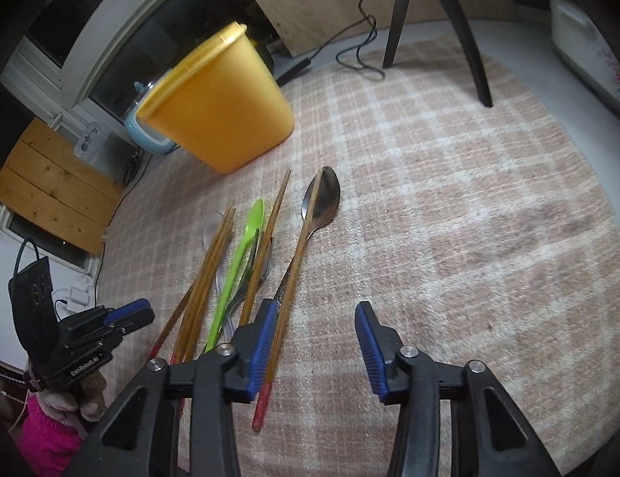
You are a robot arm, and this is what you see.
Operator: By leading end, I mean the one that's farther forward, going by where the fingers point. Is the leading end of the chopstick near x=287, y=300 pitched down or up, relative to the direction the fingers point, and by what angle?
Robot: 62 deg up
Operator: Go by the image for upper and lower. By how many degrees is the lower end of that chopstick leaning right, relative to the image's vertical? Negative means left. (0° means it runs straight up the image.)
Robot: -14
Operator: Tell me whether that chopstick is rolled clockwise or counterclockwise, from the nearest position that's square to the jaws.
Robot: Clockwise
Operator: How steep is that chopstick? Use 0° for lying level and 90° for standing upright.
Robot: 4 deg
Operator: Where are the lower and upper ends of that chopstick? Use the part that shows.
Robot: x=256, y=431 and x=321, y=168
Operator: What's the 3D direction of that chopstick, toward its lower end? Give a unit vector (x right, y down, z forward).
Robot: (-0.24, 0.94, -0.23)
